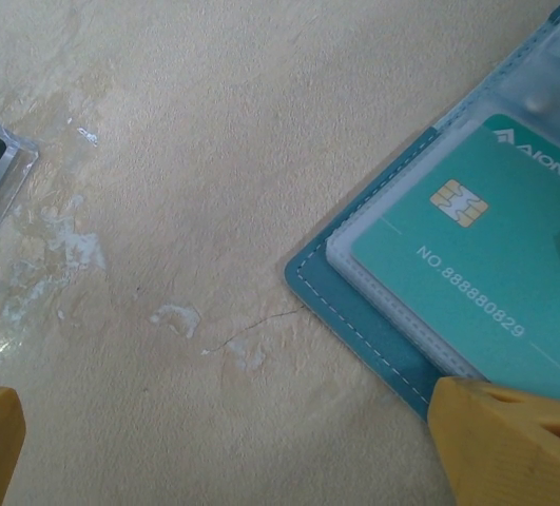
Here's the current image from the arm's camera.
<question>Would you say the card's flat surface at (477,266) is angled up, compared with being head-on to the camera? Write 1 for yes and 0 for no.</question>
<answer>1</answer>
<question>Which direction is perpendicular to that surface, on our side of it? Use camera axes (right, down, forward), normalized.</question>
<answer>(-0.14, -0.26, -0.96)</answer>
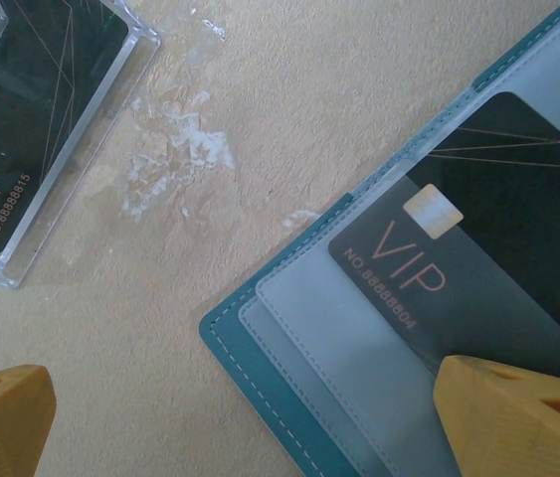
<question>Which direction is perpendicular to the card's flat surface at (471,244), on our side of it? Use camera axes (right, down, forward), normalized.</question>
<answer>(-0.15, -0.16, -0.98)</answer>
